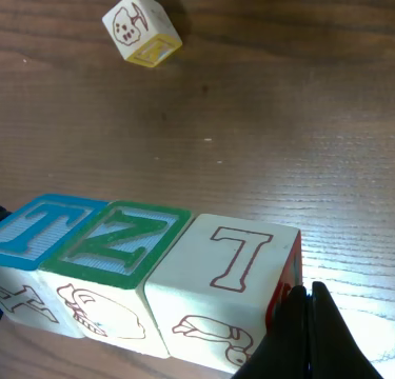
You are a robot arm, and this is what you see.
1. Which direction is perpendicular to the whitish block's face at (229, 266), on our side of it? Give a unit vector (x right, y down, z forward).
[-0.17, -0.79, -0.58]
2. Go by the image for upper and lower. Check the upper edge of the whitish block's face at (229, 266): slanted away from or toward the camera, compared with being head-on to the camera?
Away from the camera.
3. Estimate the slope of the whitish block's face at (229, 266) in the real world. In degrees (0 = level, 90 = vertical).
62 deg.
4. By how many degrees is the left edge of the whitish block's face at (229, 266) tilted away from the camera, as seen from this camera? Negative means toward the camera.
10
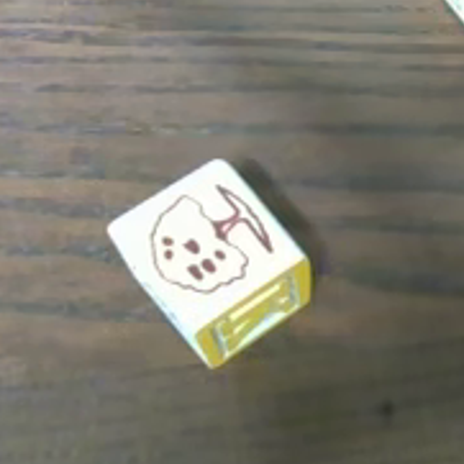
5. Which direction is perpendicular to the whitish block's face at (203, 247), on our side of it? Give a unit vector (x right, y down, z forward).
[-0.11, -0.40, -0.91]
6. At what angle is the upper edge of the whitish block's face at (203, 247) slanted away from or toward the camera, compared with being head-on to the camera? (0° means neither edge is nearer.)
23 deg away from the camera.
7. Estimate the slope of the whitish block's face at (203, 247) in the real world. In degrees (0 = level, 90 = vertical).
1 deg.
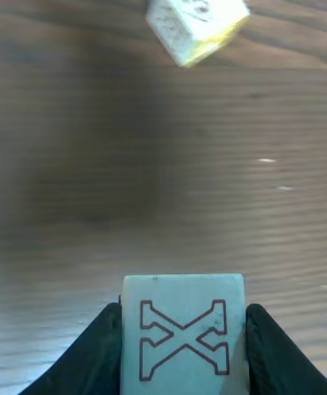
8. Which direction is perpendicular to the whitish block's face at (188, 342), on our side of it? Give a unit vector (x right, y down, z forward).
[0.02, -0.32, -0.95]
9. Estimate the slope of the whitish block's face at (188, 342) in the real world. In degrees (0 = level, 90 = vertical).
17 deg.
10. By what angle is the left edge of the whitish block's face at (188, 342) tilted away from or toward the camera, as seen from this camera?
5 deg toward the camera.
